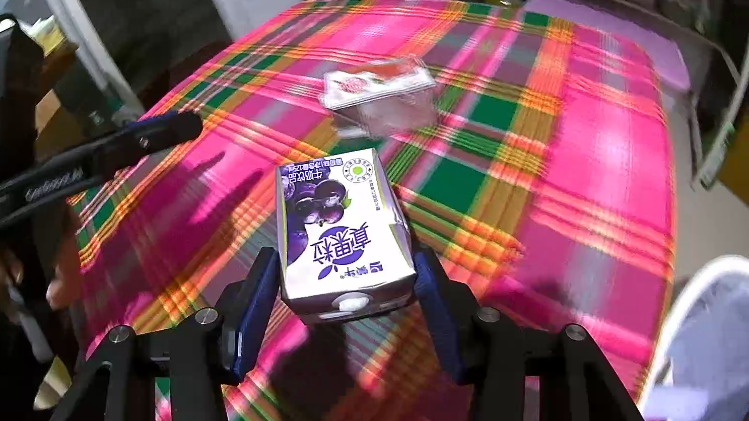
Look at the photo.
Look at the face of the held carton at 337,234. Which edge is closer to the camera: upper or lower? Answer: Lower
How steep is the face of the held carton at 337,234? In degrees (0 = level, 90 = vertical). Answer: 11°
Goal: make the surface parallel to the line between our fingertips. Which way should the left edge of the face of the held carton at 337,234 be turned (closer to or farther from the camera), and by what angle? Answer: Turn it 4° closer to the camera
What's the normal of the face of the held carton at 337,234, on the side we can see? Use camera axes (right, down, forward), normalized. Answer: x=0.00, y=-0.59, z=-0.80
